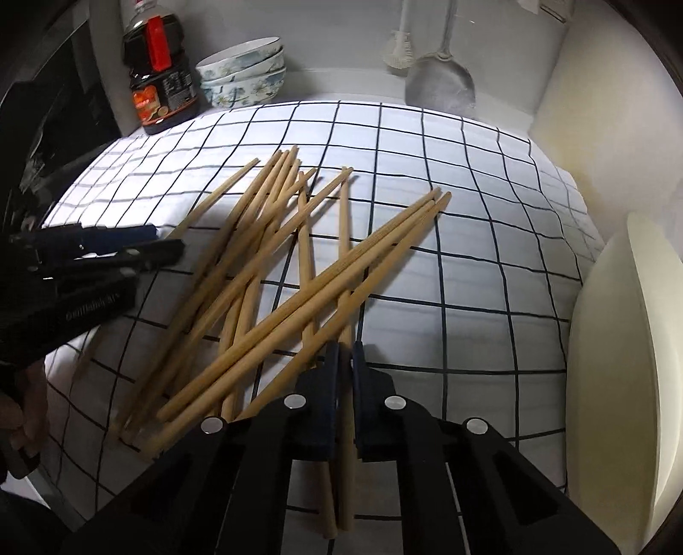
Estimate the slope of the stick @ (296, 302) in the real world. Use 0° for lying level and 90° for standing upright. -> 1°
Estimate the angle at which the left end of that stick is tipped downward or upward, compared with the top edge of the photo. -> down by 39°
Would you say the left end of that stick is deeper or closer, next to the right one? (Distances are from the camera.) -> closer
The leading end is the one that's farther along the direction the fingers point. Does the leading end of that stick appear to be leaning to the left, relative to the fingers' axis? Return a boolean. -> false
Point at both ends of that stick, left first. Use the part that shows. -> (158, 419) and (439, 189)
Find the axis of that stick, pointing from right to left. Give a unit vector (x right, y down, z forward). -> (-0.70, 0.58, -0.41)
